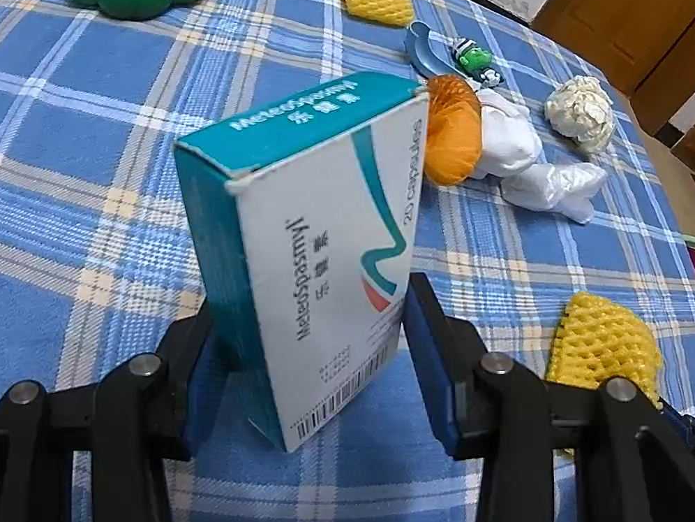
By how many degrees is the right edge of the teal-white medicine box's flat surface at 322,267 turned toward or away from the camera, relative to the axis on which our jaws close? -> away by 42°
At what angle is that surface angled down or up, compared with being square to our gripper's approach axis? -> down by 9°
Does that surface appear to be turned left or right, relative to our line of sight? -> right
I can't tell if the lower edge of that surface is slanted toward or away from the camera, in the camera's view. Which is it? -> away
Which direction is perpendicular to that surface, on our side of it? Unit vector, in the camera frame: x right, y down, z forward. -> [0.70, 0.44, -0.56]
